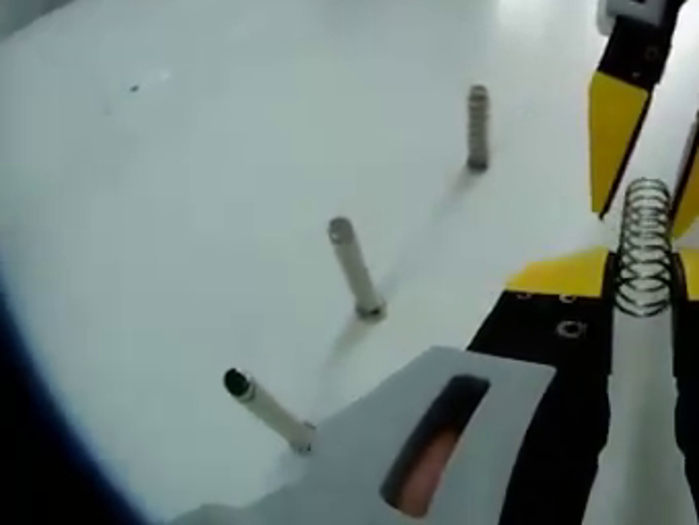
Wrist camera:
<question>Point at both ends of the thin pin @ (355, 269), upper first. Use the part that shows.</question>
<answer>(336, 218) and (376, 318)</answer>
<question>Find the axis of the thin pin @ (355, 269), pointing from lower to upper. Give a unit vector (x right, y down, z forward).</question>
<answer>[-0.21, -0.61, -0.77]</answer>
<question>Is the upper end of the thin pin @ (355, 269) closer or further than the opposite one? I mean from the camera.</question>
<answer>closer</answer>
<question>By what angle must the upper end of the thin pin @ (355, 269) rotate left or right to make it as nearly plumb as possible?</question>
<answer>turn it left by 1 deg</answer>
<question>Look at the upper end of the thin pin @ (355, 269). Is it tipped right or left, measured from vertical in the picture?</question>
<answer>left</answer>
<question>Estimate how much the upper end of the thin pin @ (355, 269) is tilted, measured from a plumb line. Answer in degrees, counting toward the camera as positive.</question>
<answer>2</answer>
